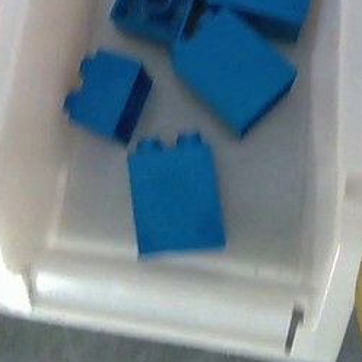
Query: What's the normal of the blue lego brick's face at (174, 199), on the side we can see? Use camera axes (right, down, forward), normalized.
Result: x=-0.09, y=-0.06, z=-0.99
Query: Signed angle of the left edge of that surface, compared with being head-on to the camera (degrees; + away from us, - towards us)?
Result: 6
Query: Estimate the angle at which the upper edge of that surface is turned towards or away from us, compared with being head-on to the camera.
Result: Away by 2°
